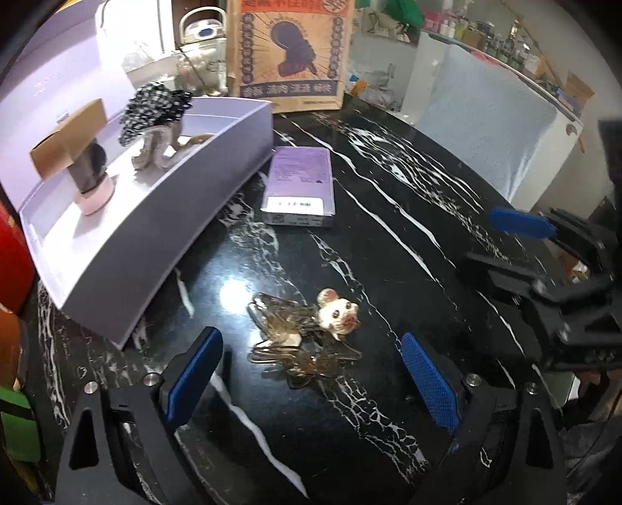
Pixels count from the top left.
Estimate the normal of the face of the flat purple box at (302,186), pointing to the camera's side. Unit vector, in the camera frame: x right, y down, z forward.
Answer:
(0.08, -0.56, -0.82)
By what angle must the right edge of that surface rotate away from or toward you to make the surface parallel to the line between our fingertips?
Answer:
turn it 4 degrees toward me
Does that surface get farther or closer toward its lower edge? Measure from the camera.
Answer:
closer
